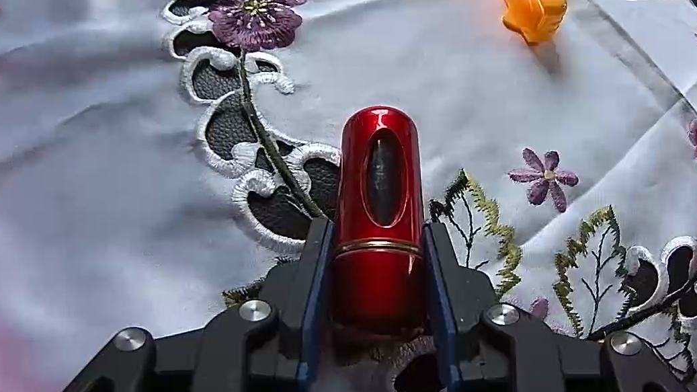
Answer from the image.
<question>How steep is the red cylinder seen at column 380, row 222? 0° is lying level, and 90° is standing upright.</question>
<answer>4°</answer>
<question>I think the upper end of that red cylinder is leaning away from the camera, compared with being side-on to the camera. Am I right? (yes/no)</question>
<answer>yes</answer>
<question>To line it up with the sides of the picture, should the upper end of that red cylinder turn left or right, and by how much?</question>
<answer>0°</answer>
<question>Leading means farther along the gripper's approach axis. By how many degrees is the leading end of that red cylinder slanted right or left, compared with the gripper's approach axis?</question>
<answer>0°</answer>
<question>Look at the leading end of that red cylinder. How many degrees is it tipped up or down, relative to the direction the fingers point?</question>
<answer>34° up</answer>
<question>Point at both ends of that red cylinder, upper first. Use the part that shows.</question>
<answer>column 379, row 107 and column 380, row 337</answer>
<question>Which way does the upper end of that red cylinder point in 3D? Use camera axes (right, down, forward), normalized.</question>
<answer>[0.04, -0.86, 0.51]</answer>
